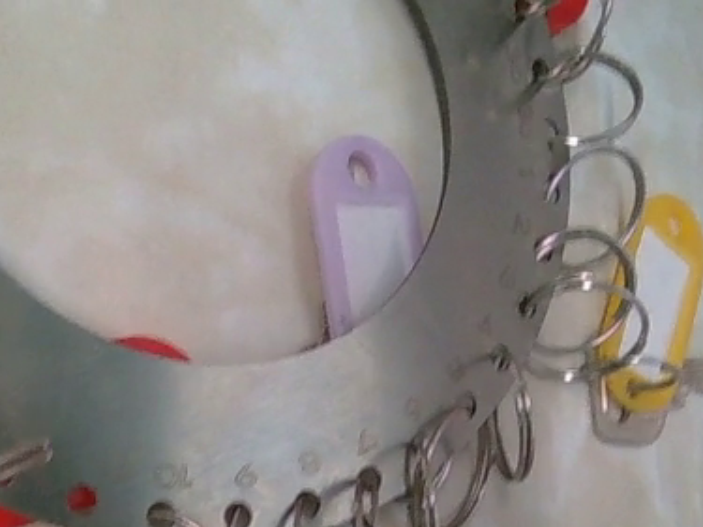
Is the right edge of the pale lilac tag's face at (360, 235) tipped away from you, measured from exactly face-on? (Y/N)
Y
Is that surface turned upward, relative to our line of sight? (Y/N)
Y
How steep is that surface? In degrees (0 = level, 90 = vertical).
2 deg
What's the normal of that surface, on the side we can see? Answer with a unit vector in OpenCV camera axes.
(0.52, -0.26, -0.81)
